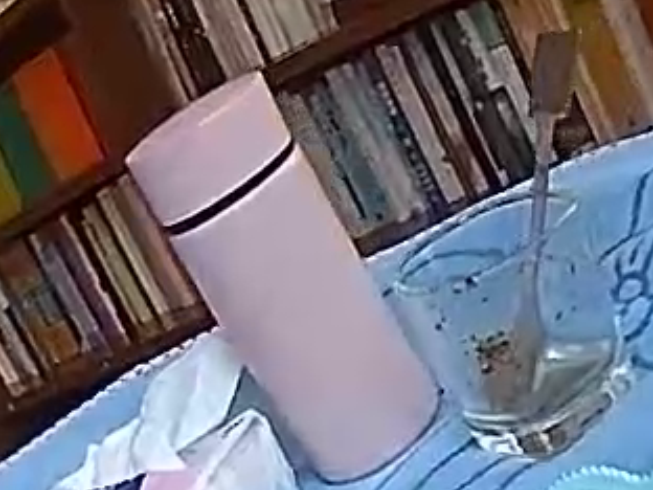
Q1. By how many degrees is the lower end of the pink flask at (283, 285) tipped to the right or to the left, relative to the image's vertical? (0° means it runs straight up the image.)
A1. 28 degrees right

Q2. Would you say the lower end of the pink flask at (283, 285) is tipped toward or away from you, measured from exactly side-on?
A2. away

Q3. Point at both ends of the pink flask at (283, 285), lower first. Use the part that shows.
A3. (383, 464) and (193, 101)

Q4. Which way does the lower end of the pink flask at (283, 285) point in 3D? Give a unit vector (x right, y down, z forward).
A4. [0.46, 0.84, 0.28]

